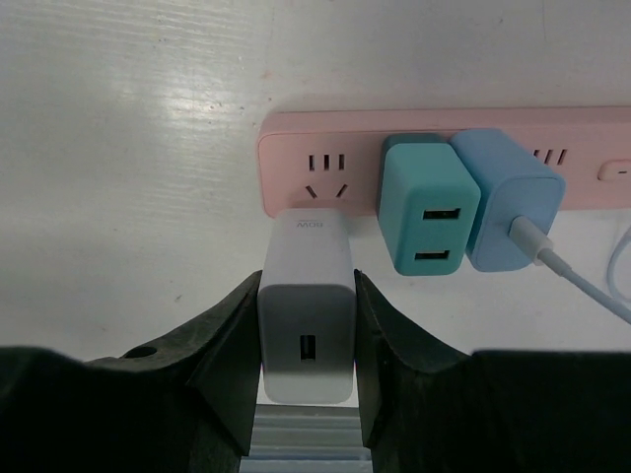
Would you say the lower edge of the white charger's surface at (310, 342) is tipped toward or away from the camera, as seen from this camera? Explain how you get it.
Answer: Normal (right, down, forward): x=0.03, y=0.42, z=-0.90
Result: away
